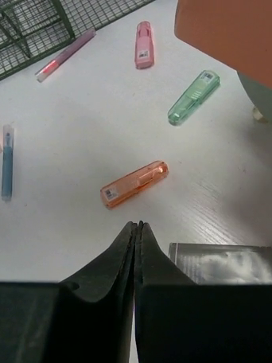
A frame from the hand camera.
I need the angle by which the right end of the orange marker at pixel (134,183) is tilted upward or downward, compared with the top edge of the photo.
upward by 29°
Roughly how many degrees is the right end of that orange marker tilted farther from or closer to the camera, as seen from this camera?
farther from the camera by 1°
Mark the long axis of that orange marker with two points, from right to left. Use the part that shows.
(167,165) and (102,201)
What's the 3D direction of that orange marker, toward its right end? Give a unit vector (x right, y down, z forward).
(0.87, -0.48, 0.02)
